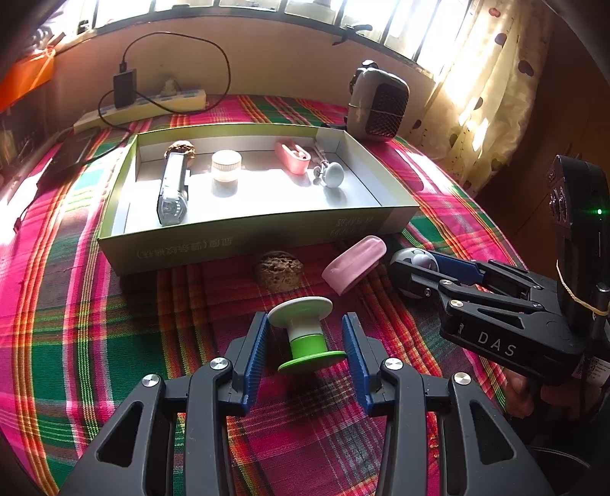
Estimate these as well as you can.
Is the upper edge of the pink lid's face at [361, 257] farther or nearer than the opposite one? farther
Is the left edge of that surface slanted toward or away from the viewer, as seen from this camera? toward
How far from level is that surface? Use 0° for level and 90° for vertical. 10 deg
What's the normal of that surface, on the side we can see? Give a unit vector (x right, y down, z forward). [0.11, -0.58, -0.81]
